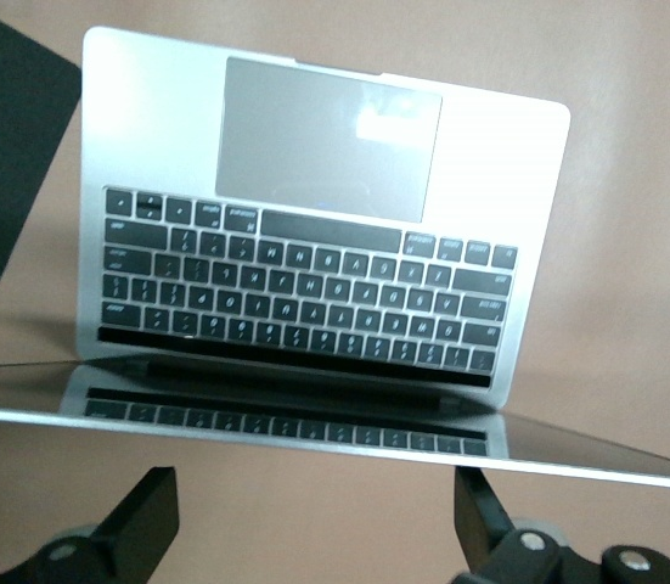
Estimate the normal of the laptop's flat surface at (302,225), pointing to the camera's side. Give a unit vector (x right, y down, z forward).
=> (0.02, 0.19, -0.98)
